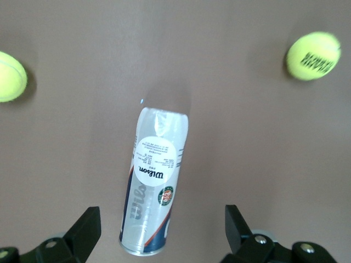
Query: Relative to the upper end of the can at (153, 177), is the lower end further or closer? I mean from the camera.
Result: Further.
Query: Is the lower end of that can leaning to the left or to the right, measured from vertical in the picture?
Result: To the left.
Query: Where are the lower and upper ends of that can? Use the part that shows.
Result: (141, 255) and (164, 109)
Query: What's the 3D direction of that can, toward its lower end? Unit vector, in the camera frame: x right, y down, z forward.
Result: (-0.17, 0.98, 0.11)
